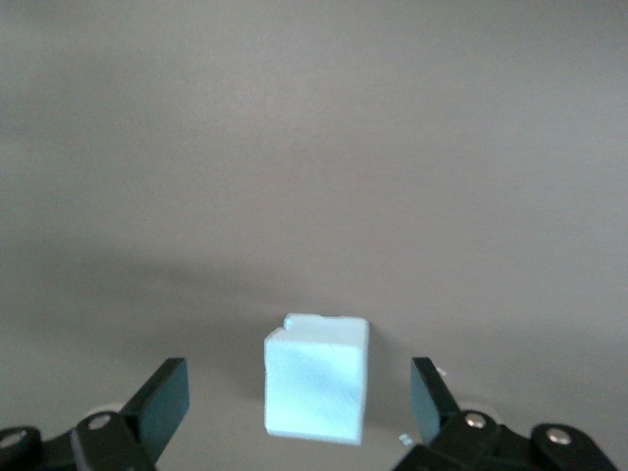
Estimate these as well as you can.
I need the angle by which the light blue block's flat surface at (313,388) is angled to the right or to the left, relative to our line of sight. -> left by 11 degrees
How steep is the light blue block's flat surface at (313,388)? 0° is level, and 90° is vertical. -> 1 degree
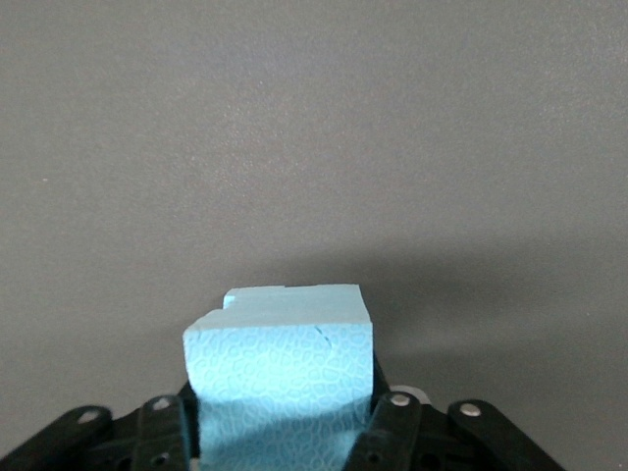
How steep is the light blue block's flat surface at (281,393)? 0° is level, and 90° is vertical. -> 2 degrees
